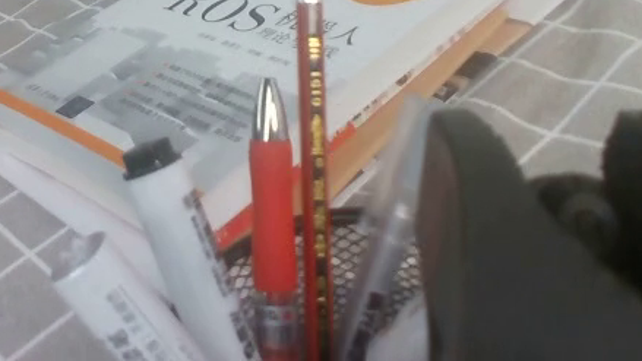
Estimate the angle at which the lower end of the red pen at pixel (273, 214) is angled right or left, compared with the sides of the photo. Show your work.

Ends: lower (280, 360); upper (267, 79)
Result: 3° right

